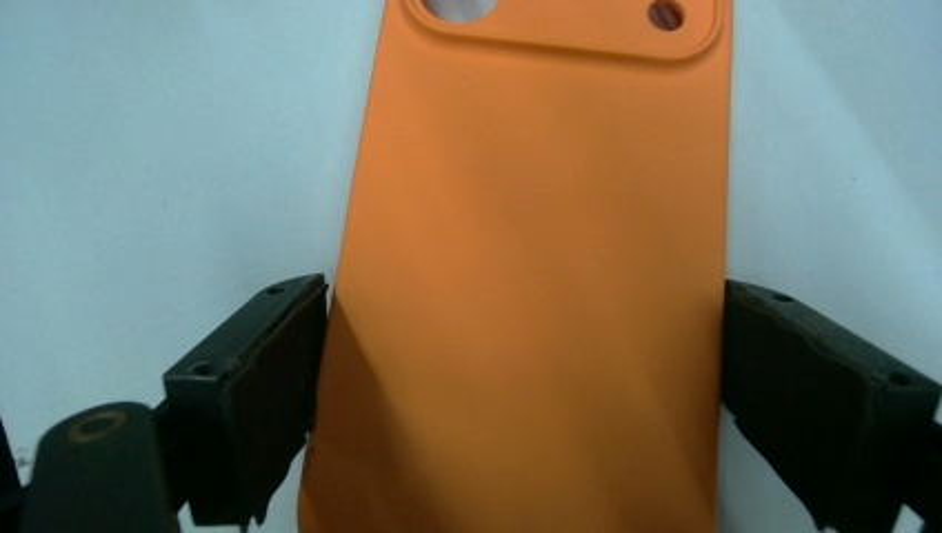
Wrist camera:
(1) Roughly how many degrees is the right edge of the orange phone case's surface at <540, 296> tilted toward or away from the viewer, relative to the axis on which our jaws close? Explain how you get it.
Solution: Normal (right, down, forward): x=-0.01, y=-0.16, z=-0.99
Line between the fingertips: x=1.00, y=0.01, z=0.01
Result: toward the viewer by 1°
